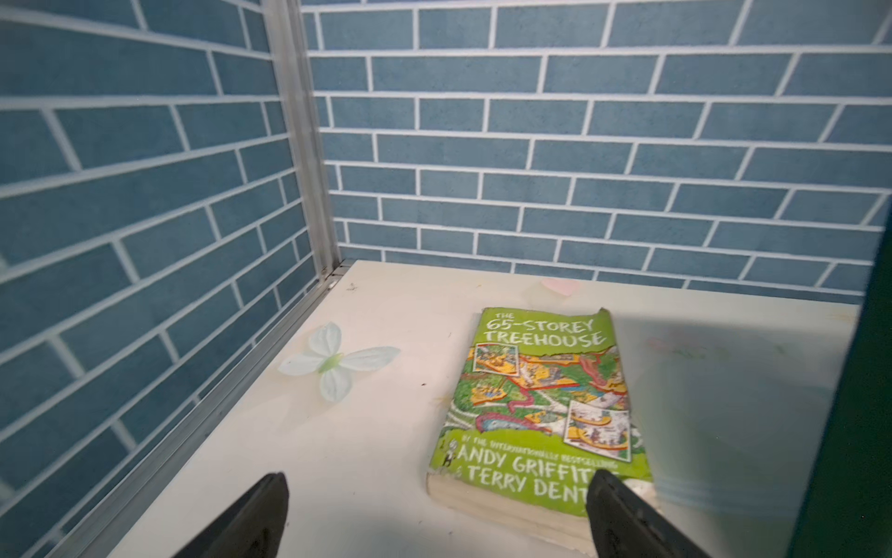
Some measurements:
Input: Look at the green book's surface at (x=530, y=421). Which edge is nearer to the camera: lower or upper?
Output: Lower
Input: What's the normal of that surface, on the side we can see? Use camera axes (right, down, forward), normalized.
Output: (-0.03, -0.89, -0.45)
